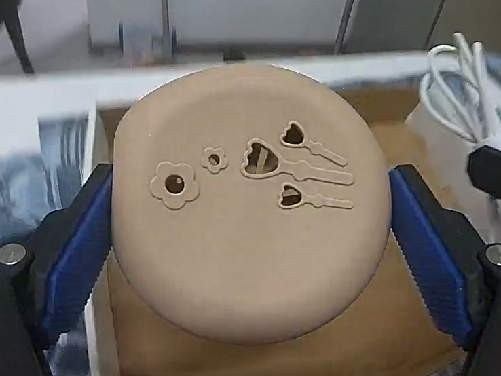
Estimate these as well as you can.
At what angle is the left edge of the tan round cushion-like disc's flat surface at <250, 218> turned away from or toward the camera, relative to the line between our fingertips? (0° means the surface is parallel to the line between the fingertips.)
1° toward
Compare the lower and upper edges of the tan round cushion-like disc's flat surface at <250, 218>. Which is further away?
upper
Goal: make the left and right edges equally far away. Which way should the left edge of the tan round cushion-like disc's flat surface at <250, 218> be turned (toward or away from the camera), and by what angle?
turn it 1° away from the camera
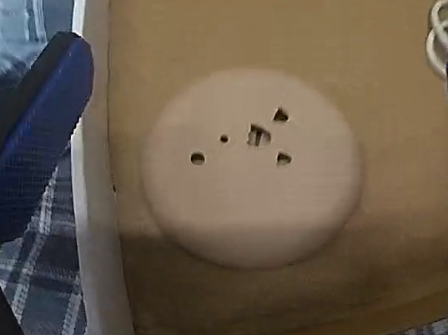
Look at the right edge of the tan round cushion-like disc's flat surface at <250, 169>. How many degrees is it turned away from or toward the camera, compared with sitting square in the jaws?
5° away
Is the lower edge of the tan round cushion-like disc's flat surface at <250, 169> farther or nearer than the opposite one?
nearer
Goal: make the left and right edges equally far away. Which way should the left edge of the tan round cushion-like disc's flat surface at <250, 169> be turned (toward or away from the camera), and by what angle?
turn it 4° away from the camera
